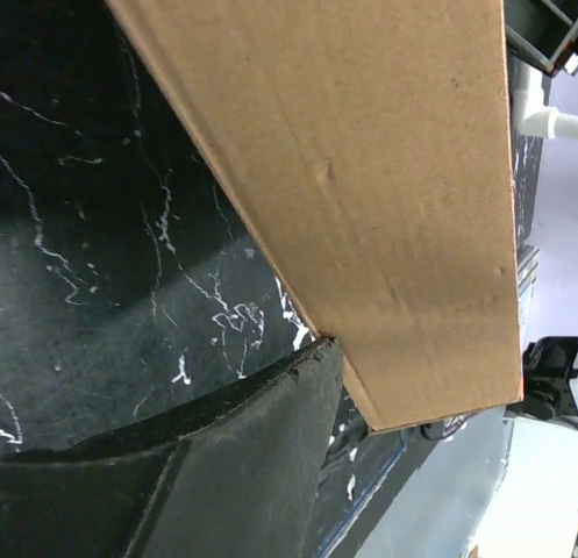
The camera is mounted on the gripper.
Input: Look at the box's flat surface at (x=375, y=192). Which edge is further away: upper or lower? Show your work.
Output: Normal (right, down, forward): (-0.10, 0.69, -0.71)
Result: Lower.
